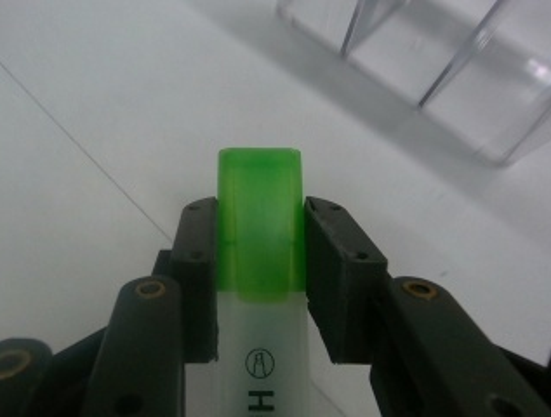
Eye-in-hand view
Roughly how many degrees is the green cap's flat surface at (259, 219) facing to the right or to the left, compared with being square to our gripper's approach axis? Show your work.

Normal (right, down, forward): (0.13, -0.28, -0.95)
Fingers: (-0.12, -0.31, 0.94)
Result: 0 degrees

